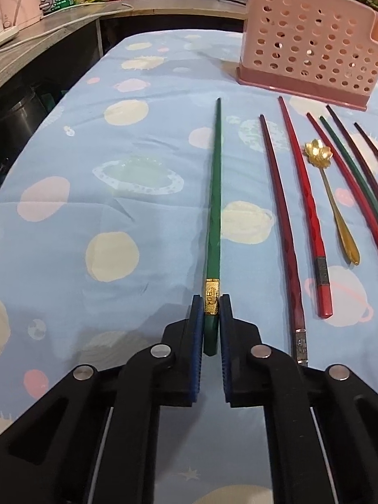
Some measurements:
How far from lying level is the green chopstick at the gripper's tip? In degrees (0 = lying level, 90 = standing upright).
3 degrees
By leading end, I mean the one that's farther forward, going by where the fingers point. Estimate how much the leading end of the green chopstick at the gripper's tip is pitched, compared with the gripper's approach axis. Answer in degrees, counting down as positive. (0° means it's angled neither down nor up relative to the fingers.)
-42
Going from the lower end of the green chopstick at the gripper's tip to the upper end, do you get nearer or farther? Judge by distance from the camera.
Farther
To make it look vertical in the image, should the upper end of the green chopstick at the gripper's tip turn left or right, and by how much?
Turn it left by 2 degrees
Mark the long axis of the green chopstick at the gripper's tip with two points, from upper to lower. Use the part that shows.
x=219, y=98 and x=209, y=355
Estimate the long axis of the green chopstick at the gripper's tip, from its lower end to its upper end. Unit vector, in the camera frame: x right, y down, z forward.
(0.08, -0.88, 0.48)
